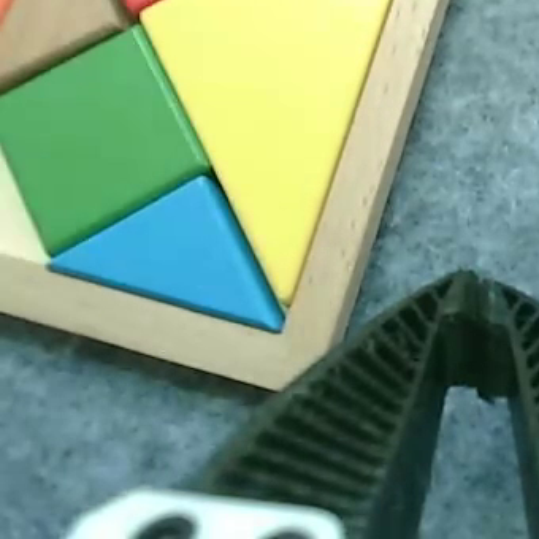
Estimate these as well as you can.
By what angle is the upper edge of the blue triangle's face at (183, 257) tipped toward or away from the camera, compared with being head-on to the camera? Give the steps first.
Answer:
Normal (right, down, forward): x=-0.33, y=-0.04, z=-0.94
Result: 4° away
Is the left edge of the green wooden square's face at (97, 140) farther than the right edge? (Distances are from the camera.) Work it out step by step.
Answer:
Normal (right, down, forward): x=-0.34, y=-0.07, z=-0.94
Result: yes
